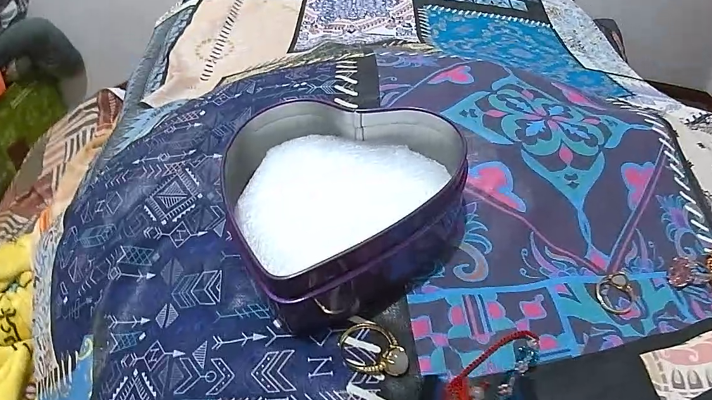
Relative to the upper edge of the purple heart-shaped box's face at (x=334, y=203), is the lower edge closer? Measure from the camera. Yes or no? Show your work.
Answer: Normal (right, down, forward): x=-0.10, y=-0.74, z=-0.67
Result: Yes
